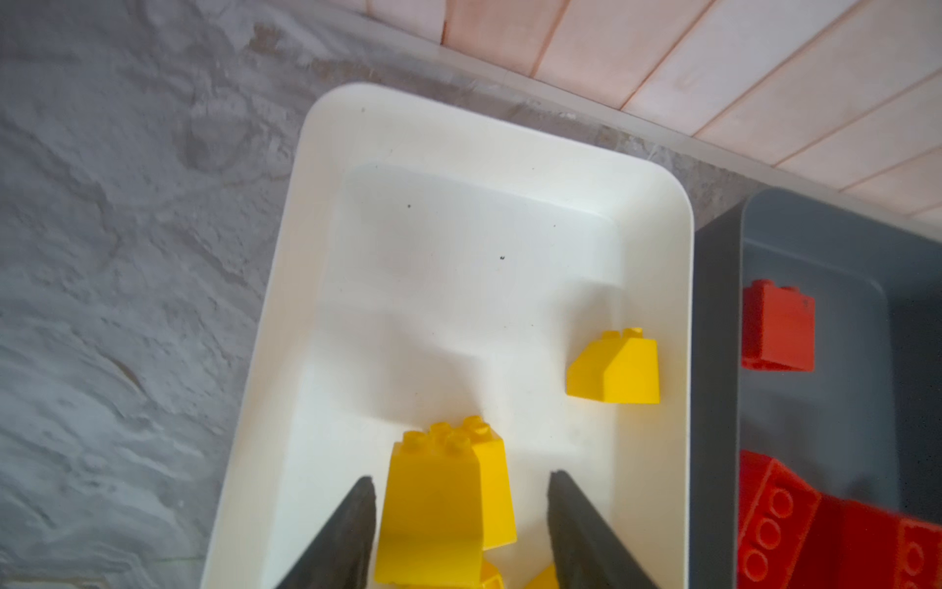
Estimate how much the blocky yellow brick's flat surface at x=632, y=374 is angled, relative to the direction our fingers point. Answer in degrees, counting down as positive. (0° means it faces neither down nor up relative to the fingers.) -34
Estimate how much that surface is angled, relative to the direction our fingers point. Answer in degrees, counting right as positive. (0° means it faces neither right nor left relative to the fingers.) 13
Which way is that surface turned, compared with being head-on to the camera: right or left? Right
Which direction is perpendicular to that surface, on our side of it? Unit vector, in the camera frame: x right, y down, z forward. [0.22, -0.16, -0.96]
